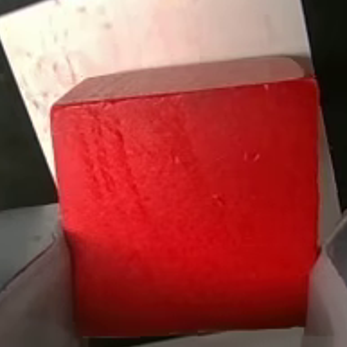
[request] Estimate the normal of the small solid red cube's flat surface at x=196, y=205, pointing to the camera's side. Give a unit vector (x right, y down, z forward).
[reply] [-0.03, 0.14, -0.99]
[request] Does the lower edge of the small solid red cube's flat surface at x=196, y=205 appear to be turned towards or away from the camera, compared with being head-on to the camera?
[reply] away from the camera
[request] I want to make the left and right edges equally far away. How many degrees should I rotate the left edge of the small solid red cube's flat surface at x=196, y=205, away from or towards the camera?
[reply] 0°
